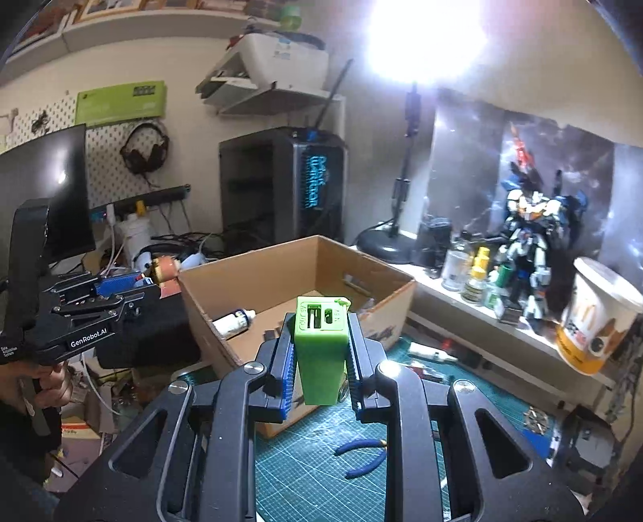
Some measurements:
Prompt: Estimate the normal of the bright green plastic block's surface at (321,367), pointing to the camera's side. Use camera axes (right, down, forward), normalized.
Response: x=0.02, y=0.57, z=-0.82

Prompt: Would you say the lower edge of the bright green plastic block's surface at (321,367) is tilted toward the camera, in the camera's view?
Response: Nope

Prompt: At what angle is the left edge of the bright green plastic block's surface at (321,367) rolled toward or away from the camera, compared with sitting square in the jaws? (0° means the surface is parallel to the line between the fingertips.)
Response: 1 degree toward the camera

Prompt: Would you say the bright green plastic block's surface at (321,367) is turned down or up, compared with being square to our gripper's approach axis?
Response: Down

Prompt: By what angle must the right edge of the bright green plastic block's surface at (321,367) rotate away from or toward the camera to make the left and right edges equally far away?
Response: Turn it 2 degrees toward the camera

